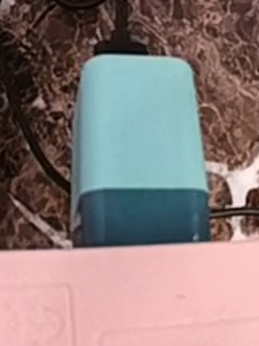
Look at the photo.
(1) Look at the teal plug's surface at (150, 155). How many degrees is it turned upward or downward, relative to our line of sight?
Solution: 25° upward.
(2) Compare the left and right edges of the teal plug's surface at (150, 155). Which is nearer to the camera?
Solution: The left edge.
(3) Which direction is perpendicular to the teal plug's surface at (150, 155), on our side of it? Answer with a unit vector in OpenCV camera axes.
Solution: (0.18, -0.38, -0.91)
